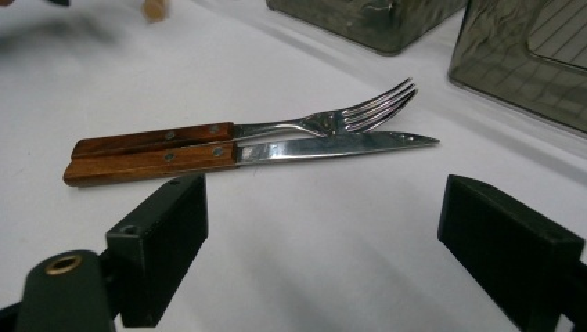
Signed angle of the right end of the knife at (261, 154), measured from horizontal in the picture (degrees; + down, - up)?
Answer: -6
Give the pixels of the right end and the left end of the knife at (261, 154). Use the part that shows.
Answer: (437, 135) and (63, 174)
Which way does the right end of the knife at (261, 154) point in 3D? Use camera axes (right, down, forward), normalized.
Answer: (0.99, -0.10, 0.00)
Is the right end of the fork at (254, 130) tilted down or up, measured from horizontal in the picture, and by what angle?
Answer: up by 6 degrees
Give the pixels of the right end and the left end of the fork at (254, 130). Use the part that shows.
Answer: (417, 113) and (69, 149)
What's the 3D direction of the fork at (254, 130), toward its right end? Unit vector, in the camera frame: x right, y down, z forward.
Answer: (0.99, -0.10, -0.01)
